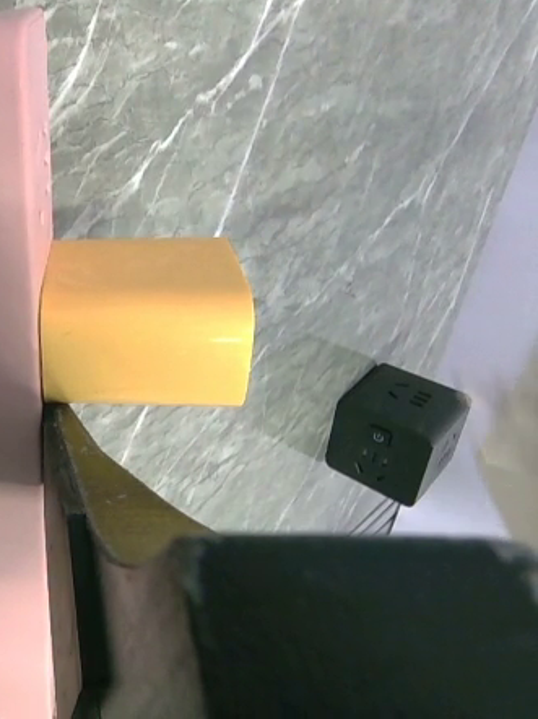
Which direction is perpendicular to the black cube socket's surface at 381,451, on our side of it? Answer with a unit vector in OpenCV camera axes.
x=-0.54, y=0.41, z=-0.74
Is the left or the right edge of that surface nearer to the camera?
The right edge
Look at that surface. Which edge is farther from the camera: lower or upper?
The lower edge
